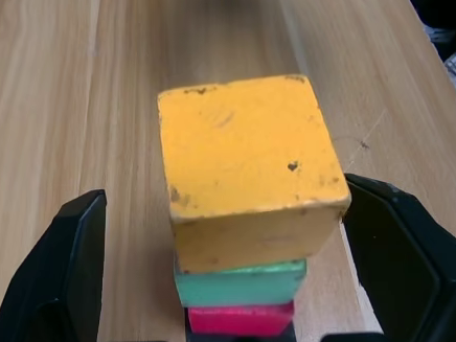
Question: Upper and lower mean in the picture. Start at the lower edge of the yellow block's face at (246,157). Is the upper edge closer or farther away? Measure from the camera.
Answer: Farther away

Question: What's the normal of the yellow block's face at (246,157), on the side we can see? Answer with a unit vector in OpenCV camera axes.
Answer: (0.02, -0.53, -0.85)

